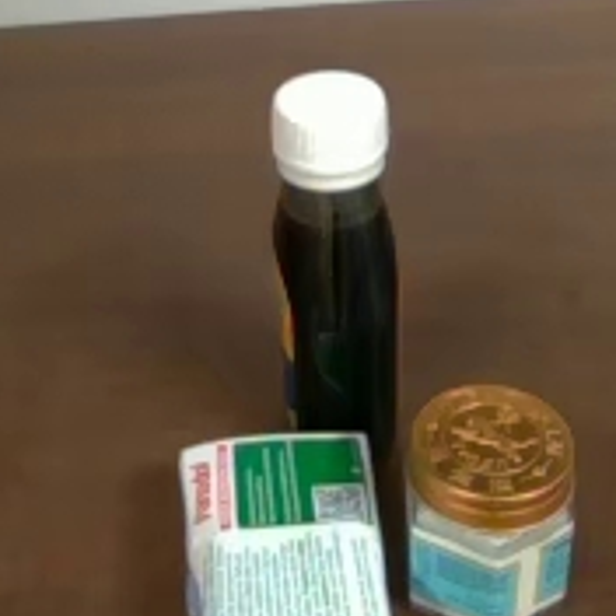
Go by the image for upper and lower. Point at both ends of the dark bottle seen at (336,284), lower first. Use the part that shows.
(355,500) and (318,73)
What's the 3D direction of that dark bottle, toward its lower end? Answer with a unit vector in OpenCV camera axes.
[0.08, 0.87, 0.48]
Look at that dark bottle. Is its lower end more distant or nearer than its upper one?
more distant
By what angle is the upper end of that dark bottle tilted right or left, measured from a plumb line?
left by 2 degrees
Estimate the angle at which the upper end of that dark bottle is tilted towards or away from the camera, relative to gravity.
away from the camera by 9 degrees
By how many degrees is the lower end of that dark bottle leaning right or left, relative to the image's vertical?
right by 5 degrees
